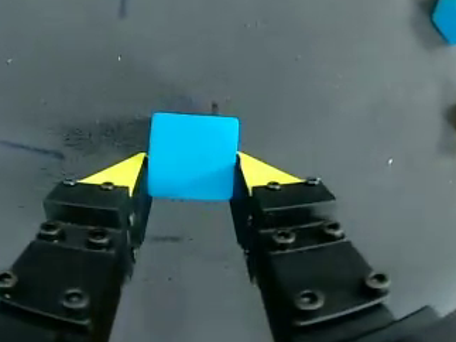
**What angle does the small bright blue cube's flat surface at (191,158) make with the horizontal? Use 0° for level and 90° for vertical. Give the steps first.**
Normal (right, down, forward): x=0.14, y=0.23, z=-0.96
Up: x=0.22, y=0.16, z=-0.96
Result: 6°

